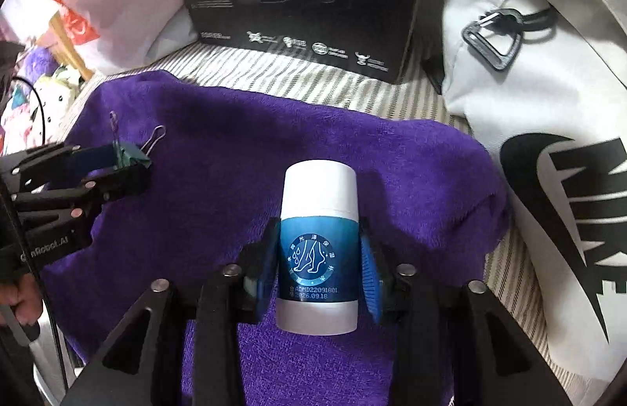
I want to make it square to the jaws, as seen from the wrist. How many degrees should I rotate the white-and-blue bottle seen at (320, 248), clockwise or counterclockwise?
turn it 2° CCW
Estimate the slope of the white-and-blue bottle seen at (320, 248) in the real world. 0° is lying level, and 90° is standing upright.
4°
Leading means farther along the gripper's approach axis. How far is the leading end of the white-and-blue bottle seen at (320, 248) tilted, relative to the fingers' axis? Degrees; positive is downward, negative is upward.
-51
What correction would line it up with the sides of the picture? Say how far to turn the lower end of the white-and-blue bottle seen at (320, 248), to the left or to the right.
turn it 1° right
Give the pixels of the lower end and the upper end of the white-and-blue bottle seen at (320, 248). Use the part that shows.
(318, 335) and (322, 160)
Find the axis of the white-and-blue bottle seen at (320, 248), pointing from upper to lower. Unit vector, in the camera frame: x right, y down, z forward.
[-0.03, 0.97, -0.26]
